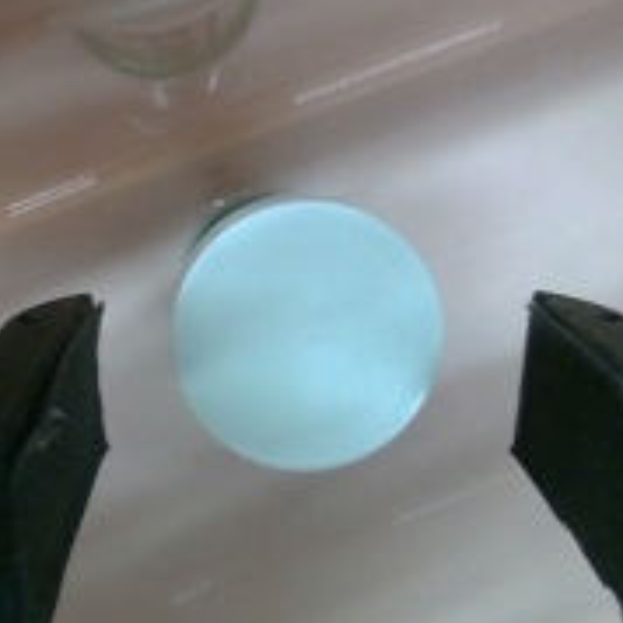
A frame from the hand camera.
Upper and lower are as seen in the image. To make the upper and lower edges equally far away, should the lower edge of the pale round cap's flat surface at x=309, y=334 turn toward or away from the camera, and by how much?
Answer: Turn it toward the camera by 10 deg.
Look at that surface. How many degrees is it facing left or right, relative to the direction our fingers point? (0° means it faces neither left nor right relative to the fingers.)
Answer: Right by 3 deg.
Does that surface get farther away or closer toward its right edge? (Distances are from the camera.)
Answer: Farther away.
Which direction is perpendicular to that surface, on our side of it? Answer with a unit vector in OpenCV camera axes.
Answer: (0.14, 0.14, -0.98)
